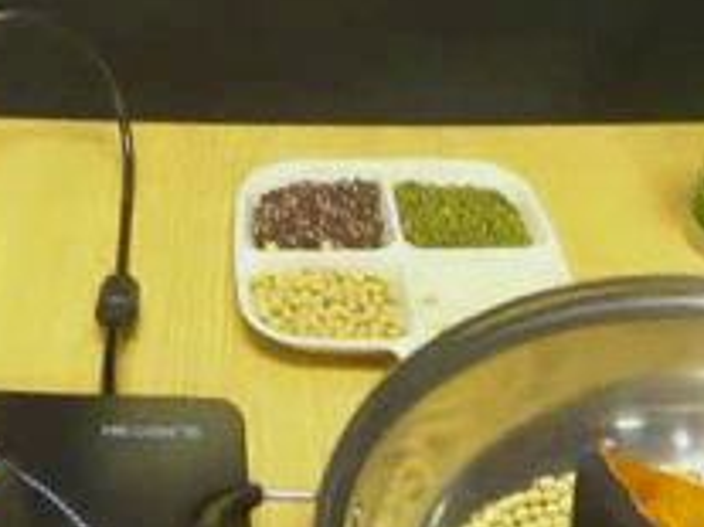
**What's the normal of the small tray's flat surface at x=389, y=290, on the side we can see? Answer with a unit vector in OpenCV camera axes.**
(0.09, -0.77, -0.63)

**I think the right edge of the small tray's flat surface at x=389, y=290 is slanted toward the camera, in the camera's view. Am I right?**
No

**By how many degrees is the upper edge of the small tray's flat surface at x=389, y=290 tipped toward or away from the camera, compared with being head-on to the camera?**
49° away

